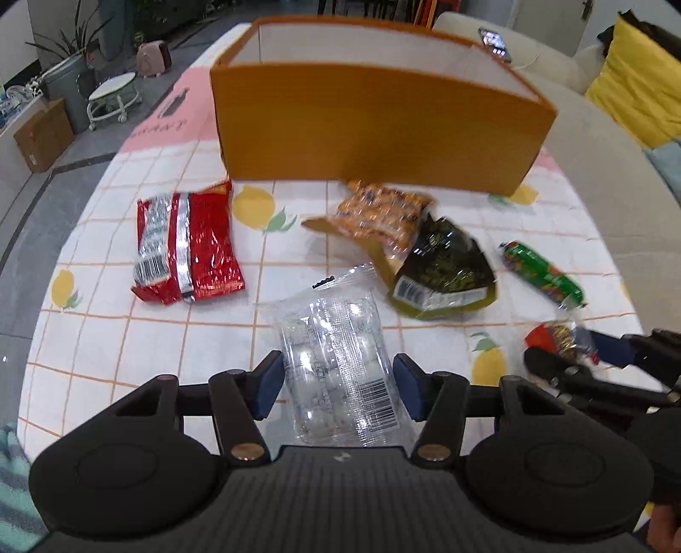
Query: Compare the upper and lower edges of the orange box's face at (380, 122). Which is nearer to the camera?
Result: upper
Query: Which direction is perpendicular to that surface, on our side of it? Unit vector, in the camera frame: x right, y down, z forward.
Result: (0.04, 0.85, -0.53)
